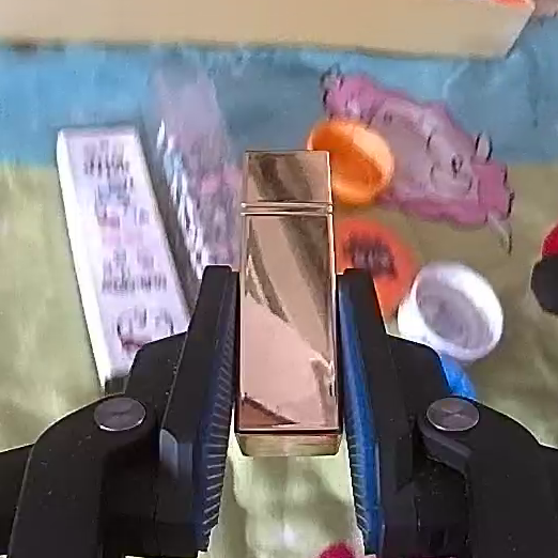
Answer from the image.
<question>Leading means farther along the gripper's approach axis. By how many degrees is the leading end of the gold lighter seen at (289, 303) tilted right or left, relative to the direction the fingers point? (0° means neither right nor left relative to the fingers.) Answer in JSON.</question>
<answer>{"direction": "none", "degrees": 0}</answer>
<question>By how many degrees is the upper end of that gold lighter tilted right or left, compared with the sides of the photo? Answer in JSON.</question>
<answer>{"direction": "none", "degrees": 0}</answer>
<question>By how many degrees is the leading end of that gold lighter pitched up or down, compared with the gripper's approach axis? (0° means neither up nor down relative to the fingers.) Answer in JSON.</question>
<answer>{"direction": "up", "degrees": 35}</answer>
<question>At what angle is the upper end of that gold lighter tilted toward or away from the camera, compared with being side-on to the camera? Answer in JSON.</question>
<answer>{"direction": "away", "degrees": 25}</answer>
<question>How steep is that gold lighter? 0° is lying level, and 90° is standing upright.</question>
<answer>8 degrees</answer>
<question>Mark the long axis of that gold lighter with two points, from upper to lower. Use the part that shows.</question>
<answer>(290, 151) and (289, 455)</answer>
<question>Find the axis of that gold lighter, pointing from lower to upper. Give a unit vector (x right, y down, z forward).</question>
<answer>(0.01, -0.90, 0.44)</answer>
